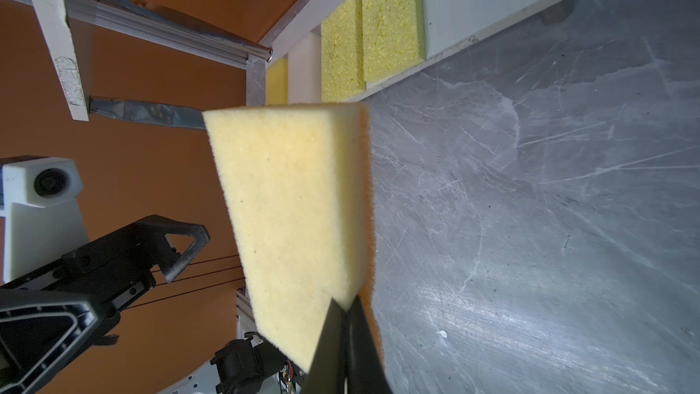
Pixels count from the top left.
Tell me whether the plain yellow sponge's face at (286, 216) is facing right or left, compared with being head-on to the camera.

left

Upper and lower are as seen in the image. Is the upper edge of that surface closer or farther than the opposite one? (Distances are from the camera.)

closer

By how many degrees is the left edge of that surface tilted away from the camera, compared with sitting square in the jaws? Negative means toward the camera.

35

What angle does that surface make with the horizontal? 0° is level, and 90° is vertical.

22 deg

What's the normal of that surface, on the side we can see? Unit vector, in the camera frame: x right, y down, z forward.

[-0.56, 0.39, -0.73]

